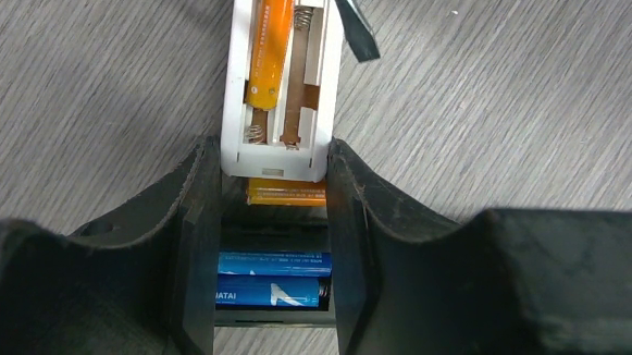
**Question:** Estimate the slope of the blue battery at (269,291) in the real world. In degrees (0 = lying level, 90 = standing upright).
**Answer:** 0 deg

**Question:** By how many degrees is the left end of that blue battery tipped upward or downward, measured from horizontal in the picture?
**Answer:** Up by 1 deg

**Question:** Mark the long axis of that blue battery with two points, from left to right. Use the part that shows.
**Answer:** (216,290) and (321,292)

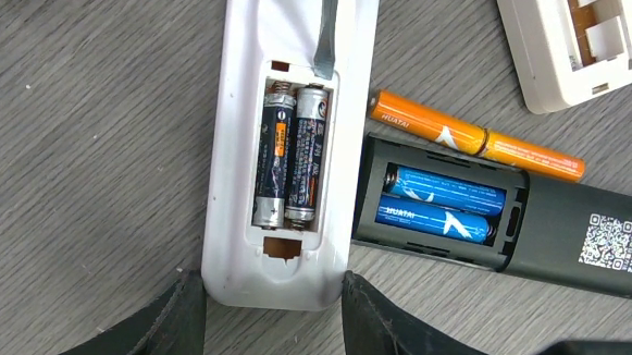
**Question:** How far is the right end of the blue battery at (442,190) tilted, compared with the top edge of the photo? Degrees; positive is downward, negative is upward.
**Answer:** 15

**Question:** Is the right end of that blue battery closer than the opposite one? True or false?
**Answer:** False

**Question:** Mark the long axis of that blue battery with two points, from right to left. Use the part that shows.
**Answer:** (503,206) and (386,176)

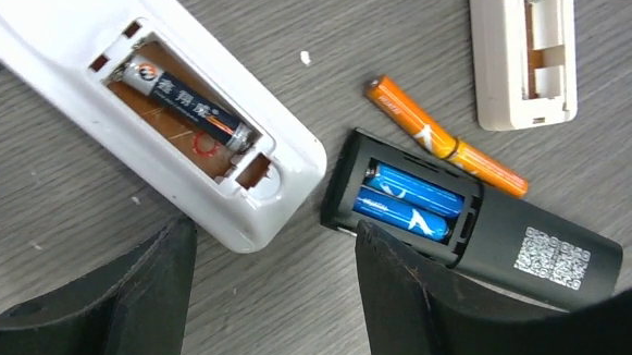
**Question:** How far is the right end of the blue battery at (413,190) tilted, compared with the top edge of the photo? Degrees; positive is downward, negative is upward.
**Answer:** 24

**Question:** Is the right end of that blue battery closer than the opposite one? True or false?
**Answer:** False

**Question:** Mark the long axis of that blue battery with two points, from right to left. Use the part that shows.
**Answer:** (461,211) and (368,169)

